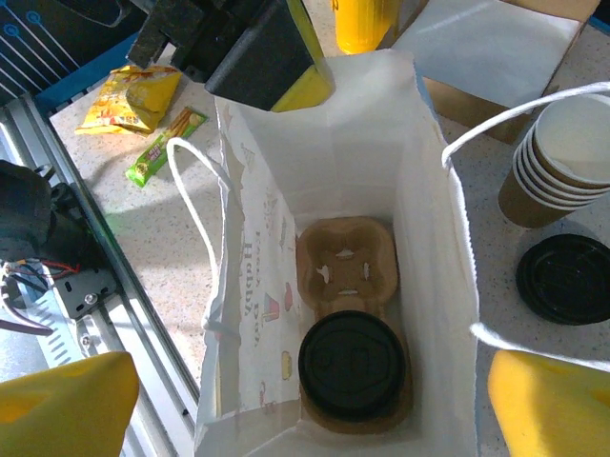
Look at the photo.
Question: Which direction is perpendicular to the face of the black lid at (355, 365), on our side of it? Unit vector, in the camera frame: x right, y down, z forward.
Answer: [-0.15, -0.44, -0.88]

